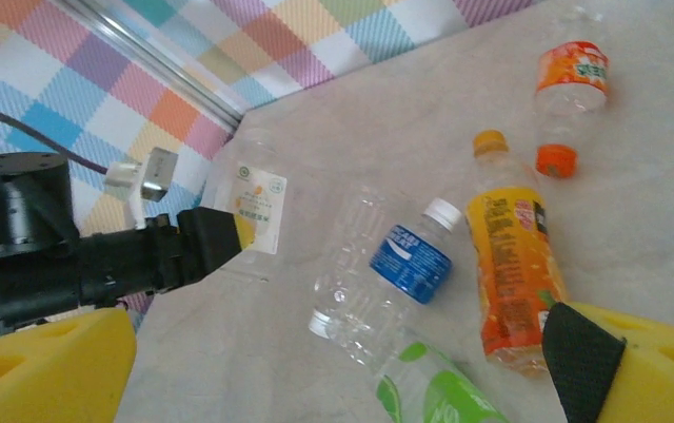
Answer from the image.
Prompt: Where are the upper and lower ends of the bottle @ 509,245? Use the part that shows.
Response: 495,130 and 524,373

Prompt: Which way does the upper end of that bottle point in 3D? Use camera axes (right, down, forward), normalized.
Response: (0.16, -0.80, 0.57)

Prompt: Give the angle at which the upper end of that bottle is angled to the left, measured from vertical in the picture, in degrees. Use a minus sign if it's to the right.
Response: 7

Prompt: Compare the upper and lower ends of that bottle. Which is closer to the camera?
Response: Lower

